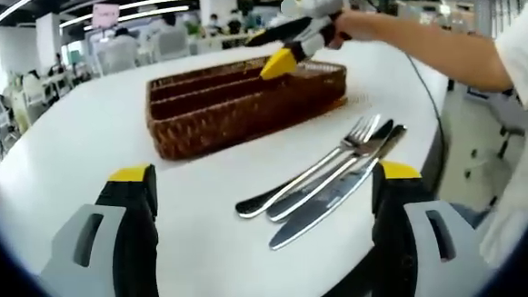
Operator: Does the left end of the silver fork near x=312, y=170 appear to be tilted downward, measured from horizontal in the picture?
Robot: Yes
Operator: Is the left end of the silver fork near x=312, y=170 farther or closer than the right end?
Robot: Closer
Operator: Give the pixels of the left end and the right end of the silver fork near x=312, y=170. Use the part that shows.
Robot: x=238, y=214 and x=379, y=114
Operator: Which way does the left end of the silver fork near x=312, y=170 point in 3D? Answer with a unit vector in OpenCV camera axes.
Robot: (-0.81, 0.38, -0.44)
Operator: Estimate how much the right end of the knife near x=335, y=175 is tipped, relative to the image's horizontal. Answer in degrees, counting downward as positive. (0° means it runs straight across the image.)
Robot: -39
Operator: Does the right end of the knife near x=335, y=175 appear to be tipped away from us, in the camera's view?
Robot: Yes
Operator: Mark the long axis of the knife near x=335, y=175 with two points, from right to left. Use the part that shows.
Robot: x=393, y=121 and x=270, y=219
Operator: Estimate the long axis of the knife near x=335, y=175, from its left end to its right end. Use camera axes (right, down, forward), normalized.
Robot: (0.83, -0.37, 0.41)
